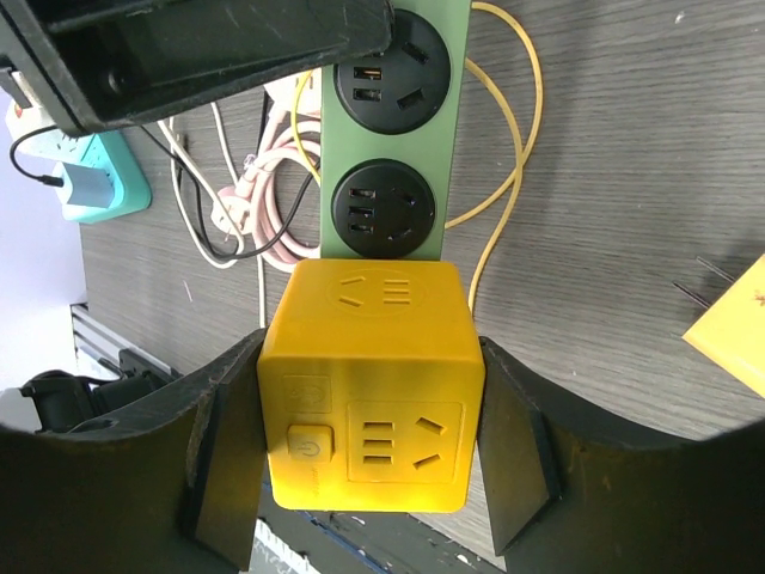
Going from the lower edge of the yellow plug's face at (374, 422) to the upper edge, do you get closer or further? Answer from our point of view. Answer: Closer
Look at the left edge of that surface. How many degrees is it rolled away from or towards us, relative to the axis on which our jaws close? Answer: Towards us by 1°
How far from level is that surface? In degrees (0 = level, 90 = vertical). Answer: 44°
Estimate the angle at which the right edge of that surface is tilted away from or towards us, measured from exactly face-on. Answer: 0°
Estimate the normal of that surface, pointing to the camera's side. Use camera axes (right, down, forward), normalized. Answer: [0.02, 0.42, -0.91]
